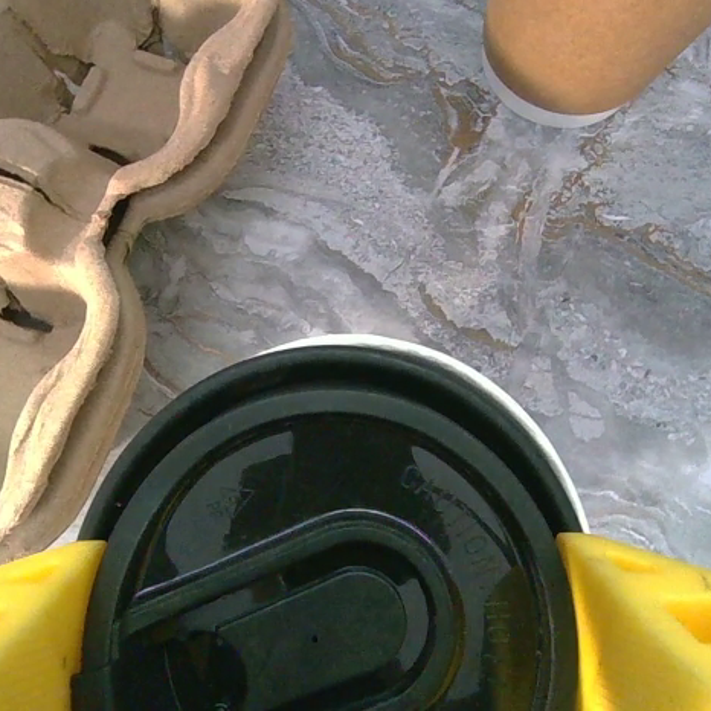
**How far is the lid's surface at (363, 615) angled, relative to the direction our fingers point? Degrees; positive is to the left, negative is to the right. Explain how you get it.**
Normal (right, down, forward): (0.02, -0.20, -0.98)
Fingers: (-0.05, -0.44, 0.90)
Result: 1

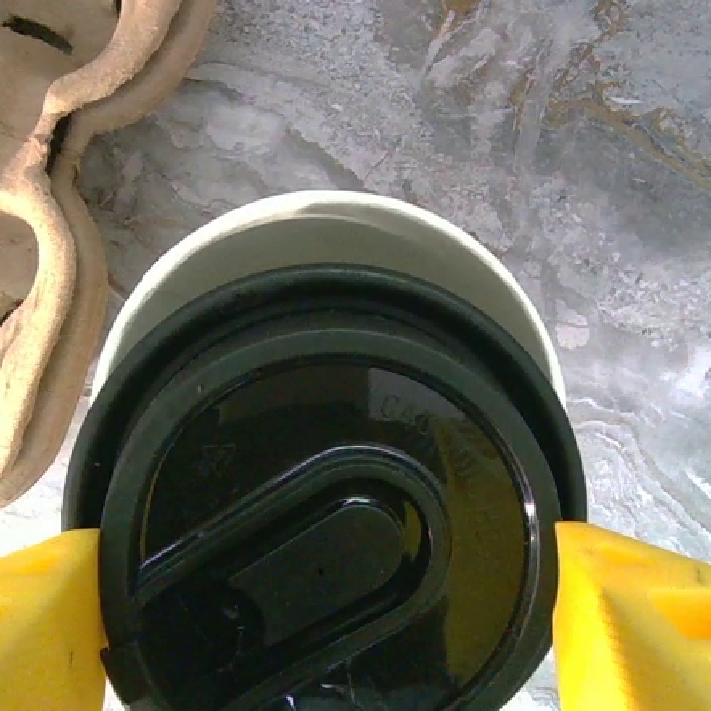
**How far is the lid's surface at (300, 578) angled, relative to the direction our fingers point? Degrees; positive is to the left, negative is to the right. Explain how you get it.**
Normal (right, down, forward): (0.10, 0.07, -0.99)
Fingers: (-0.05, -0.47, 0.88)
Result: -3

